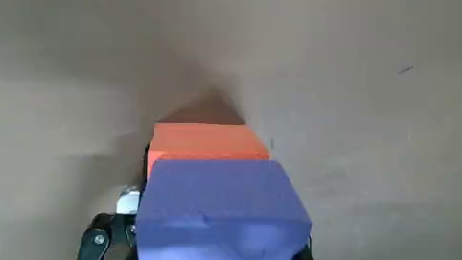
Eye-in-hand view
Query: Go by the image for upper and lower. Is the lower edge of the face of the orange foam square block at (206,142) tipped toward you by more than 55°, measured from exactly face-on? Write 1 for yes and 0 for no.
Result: 1
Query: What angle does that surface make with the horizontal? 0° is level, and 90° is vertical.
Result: 89°
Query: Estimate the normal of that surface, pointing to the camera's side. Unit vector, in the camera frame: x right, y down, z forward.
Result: [0.07, -0.96, -0.26]
